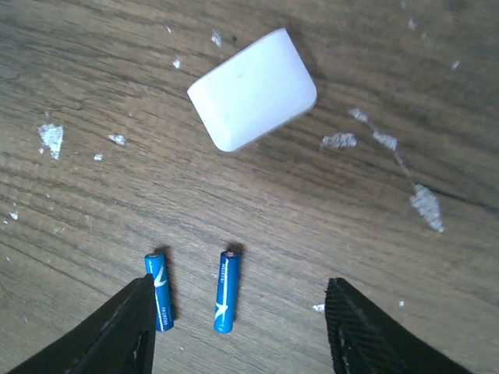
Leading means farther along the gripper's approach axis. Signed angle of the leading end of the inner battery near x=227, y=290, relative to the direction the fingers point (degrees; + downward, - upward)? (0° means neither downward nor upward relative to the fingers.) -75
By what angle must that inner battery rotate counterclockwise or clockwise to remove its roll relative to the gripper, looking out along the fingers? Turn it 7 deg CCW.
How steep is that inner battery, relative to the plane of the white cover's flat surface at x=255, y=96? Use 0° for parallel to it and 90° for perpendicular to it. 4 deg.
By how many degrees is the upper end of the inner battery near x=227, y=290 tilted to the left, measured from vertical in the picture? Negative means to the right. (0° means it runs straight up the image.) -7
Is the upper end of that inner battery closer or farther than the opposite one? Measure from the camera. Closer.
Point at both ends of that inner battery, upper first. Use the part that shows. x=232, y=250 and x=222, y=333
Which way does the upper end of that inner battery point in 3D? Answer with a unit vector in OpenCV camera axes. [0.12, -0.98, -0.17]
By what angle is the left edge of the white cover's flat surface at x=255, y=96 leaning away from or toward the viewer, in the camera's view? 8 deg away.
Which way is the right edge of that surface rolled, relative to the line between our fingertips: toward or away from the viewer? Toward.
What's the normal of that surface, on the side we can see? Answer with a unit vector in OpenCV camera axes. [-0.16, 0.21, -0.96]
